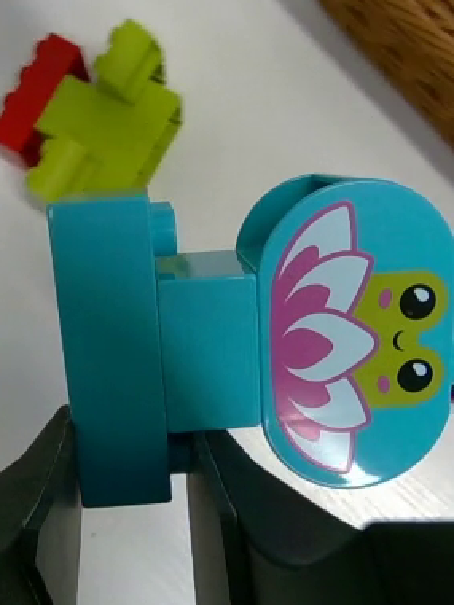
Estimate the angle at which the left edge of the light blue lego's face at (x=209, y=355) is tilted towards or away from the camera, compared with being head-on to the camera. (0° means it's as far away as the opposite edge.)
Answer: Towards by 4 degrees.
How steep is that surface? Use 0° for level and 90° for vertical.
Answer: 19 degrees.
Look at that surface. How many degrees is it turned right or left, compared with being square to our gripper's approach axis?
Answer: Left by 2 degrees.
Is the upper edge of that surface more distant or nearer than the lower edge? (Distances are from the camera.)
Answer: Nearer.
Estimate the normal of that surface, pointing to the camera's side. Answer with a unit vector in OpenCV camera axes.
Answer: (0.10, 0.18, -0.98)
